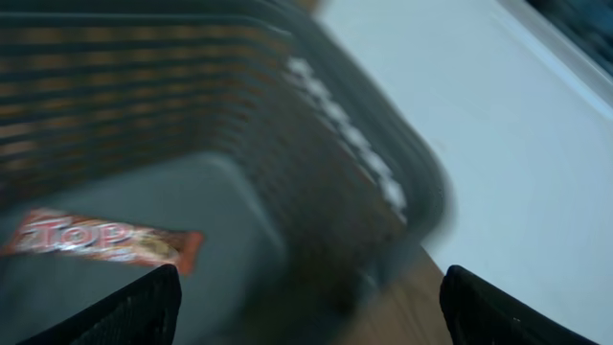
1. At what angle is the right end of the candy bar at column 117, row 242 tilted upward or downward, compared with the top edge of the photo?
9 deg down
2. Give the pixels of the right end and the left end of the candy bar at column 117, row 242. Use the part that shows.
column 199, row 254 and column 12, row 226
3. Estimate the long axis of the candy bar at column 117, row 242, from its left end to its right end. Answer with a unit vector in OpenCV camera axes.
x=0.90, y=0.25, z=0.37
